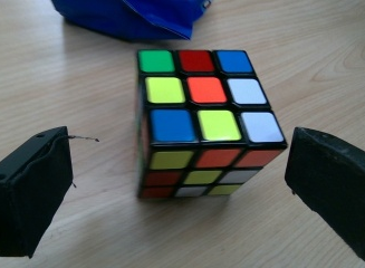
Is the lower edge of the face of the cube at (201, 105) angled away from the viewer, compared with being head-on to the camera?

no

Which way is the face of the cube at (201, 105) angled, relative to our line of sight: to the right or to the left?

right

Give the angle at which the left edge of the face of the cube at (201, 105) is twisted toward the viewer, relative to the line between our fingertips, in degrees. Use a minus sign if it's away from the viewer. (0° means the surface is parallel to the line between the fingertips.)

5

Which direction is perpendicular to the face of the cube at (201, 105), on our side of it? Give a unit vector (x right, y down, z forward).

x=0.18, y=-0.56, z=-0.81

